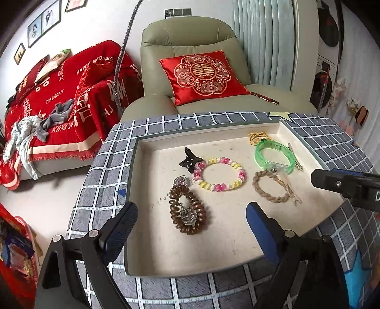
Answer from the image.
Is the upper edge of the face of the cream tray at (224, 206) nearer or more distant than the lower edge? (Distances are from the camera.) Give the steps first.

Normal (right, down, forward): [-0.07, -0.74, -0.67]
Result: more distant

